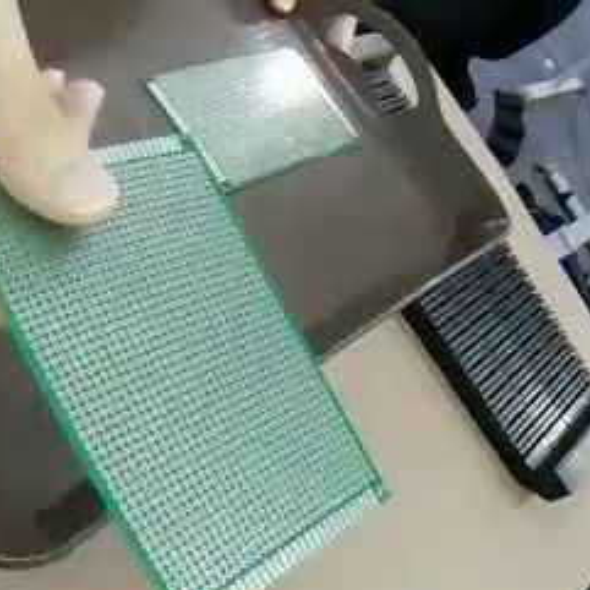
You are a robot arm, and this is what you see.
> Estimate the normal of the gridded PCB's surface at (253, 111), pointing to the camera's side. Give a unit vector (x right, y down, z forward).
x=0.50, y=-0.53, z=-0.68
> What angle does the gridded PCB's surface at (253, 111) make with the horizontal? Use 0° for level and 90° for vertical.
6°
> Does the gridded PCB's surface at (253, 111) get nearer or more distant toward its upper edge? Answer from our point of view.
More distant
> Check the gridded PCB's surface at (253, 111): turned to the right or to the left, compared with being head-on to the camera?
Right
